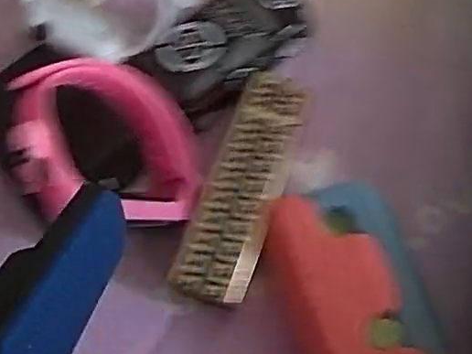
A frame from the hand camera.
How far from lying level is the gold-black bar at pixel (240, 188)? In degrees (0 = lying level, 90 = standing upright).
3 degrees
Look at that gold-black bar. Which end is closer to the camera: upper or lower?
lower
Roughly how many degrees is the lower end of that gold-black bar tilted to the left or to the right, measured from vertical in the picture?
18 degrees left
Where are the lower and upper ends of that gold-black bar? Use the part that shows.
(203, 303) and (279, 74)
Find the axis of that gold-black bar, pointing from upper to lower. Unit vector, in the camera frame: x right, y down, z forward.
(-0.31, 0.89, -0.32)
